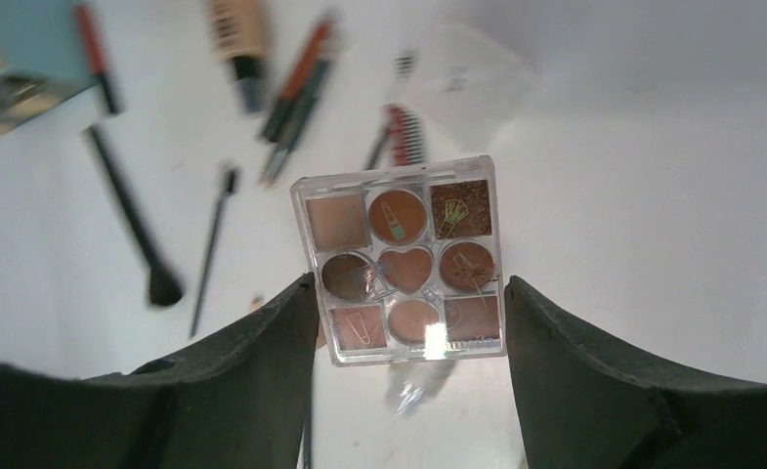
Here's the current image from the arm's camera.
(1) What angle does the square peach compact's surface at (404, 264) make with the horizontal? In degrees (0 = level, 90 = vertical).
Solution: 20°
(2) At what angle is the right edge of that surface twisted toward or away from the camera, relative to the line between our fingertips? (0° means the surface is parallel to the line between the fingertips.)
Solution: toward by 3°
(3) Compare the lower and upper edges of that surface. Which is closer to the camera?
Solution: upper
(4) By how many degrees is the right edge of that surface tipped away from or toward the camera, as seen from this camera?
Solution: toward by 5°
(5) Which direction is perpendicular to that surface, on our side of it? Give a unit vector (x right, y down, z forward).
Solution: (-0.13, 0.31, -0.94)
